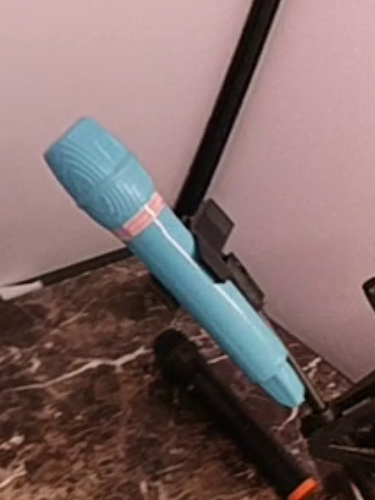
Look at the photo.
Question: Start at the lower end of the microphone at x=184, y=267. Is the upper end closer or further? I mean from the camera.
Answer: closer

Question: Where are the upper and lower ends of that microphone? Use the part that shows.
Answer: x=63, y=135 and x=300, y=403

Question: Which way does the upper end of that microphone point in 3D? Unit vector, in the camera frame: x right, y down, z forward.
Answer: [-0.63, -0.71, -0.32]

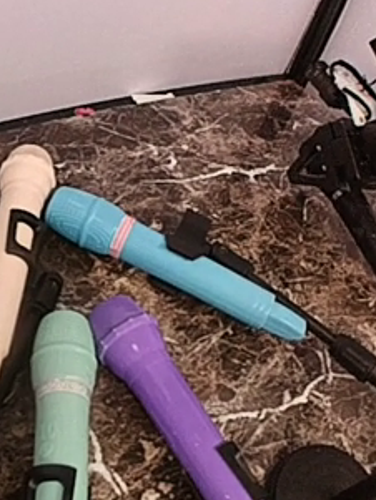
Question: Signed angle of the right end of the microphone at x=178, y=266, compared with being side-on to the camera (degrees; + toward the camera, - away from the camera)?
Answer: -1

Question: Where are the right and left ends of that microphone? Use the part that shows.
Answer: x=305, y=334 and x=48, y=203

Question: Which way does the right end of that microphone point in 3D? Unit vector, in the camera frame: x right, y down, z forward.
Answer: [0.90, 0.44, 0.02]

